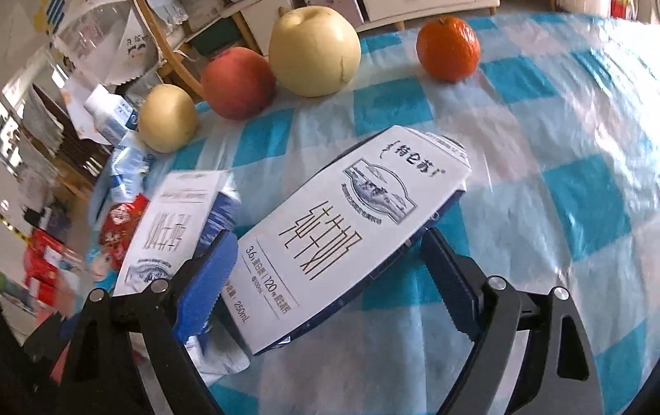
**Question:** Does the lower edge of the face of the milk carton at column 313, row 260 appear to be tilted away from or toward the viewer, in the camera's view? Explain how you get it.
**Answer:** Normal (right, down, forward): [-0.21, -0.36, -0.91]
Result: toward

